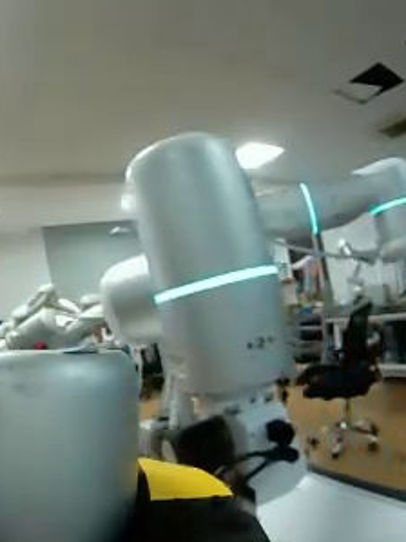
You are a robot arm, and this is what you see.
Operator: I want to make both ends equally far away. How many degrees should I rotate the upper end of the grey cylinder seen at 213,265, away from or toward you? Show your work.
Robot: Ends: upper 173,137; lower 239,396
Axis, lower to upper (right, down, forward): x=-0.24, y=-0.97, z=0.08
Result: turn it toward me by 6 degrees
